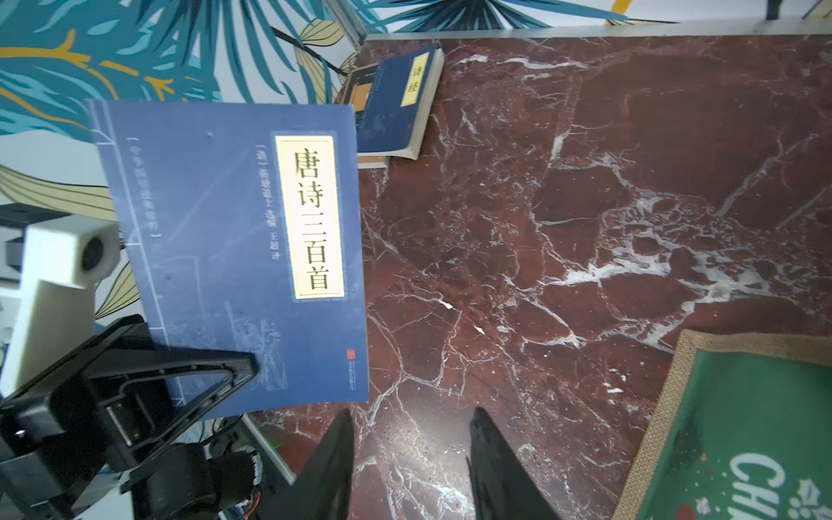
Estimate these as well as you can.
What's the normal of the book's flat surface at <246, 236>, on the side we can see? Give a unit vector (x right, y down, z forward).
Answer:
[0.18, 0.30, -0.94]
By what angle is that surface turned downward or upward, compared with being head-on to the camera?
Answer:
14° downward.
